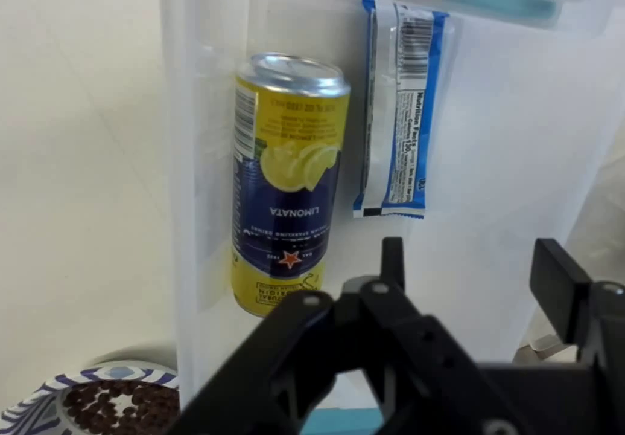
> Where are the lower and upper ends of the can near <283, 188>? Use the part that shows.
<267, 316> and <299, 56>
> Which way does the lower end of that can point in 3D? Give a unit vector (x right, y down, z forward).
(-0.14, 0.89, 0.43)
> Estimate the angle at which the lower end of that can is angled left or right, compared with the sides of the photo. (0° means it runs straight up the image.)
left by 7 degrees
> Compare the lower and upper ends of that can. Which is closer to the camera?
upper
